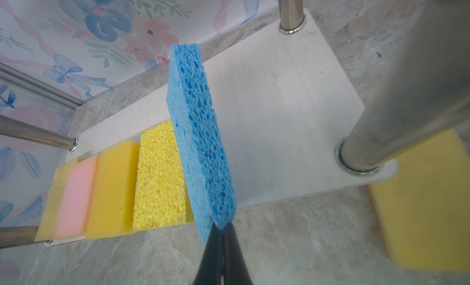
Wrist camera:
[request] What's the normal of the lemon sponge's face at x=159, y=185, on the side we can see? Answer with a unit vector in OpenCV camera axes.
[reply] x=-0.37, y=-0.30, z=-0.88
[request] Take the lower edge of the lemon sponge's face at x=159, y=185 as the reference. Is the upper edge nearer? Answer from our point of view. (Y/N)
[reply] N
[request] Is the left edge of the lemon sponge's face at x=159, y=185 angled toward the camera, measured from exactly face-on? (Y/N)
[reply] N
